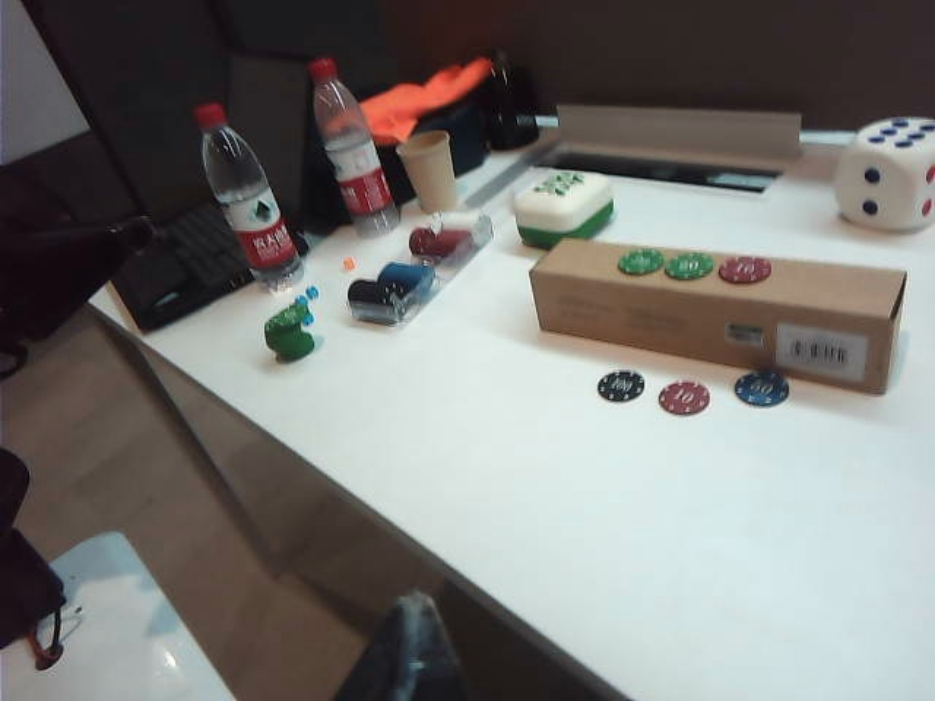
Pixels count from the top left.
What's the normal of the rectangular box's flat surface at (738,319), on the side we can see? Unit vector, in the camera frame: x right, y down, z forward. x=-0.58, y=0.55, z=-0.60
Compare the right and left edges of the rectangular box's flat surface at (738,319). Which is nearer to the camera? right
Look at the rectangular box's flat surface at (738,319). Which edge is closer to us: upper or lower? upper
